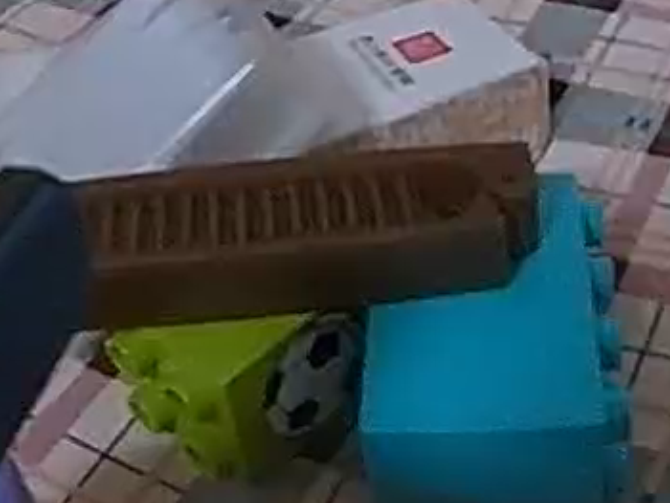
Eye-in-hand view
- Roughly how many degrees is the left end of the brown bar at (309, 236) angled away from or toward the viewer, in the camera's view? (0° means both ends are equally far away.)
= away by 2°
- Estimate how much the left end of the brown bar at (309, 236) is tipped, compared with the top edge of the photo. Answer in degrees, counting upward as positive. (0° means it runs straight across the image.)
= -7
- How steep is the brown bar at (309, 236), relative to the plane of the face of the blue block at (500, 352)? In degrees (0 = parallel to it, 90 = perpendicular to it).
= 1°
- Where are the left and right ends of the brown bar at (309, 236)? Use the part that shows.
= (76, 258) and (542, 204)
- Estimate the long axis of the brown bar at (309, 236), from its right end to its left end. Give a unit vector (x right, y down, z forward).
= x=-0.99, y=0.14, z=0.01
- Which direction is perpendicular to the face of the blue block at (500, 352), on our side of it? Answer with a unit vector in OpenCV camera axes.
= x=-0.08, y=-0.71, z=-0.70
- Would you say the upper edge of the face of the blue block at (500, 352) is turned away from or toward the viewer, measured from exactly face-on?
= away
